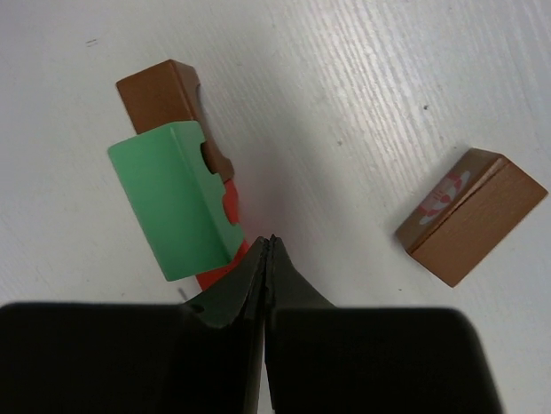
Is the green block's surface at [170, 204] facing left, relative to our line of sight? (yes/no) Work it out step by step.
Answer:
Normal (right, down, forward): (-0.09, 0.25, -0.96)
Result: Yes.
